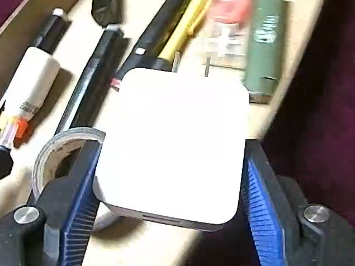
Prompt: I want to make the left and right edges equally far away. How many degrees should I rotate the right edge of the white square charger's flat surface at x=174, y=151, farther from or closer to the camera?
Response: turn it farther from the camera by 2 deg

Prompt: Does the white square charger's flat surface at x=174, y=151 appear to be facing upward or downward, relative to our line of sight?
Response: up

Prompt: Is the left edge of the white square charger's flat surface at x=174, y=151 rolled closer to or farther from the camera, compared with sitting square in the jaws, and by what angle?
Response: farther by 3 deg

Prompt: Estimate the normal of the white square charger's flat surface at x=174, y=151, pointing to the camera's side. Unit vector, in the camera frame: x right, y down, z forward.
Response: (-0.02, -0.33, -0.94)

